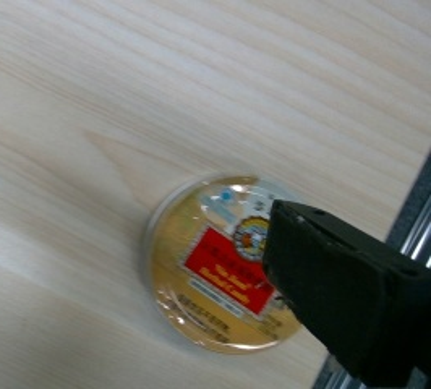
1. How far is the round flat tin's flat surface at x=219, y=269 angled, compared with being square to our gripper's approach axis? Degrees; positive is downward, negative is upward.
-17
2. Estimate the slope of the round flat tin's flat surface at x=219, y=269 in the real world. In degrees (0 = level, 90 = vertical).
0 degrees.
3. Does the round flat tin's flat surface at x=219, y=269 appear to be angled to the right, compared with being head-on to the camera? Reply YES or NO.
YES
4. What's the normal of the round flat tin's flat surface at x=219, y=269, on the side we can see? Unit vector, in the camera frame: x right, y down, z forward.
(0.38, 0.01, -0.93)
